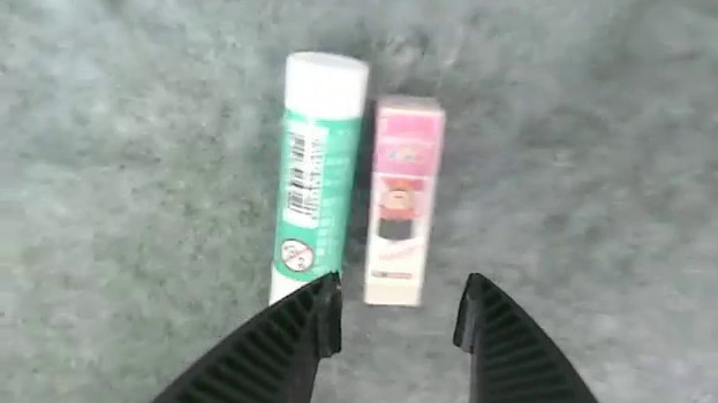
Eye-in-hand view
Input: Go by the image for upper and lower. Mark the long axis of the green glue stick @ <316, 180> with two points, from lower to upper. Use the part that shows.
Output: <300, 305> and <331, 53>
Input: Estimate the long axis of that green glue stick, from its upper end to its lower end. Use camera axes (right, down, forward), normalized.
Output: [-0.15, 0.90, 0.42]
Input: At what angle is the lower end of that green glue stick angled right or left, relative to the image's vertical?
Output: 7° left
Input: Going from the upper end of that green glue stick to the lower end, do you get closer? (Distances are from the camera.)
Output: no
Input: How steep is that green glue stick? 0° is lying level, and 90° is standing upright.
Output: 2°
